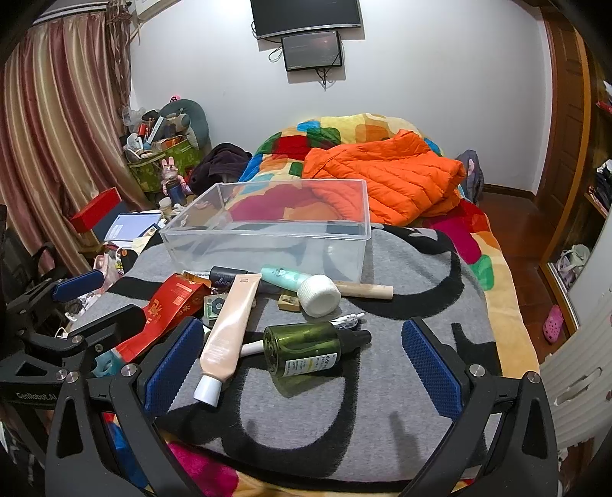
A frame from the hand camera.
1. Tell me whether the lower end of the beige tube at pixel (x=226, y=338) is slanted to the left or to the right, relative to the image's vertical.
left
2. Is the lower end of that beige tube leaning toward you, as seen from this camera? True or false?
true
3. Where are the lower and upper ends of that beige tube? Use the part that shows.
(x=205, y=405) and (x=250, y=270)
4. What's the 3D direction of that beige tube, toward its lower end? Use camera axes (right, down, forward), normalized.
(-0.13, 0.69, -0.72)
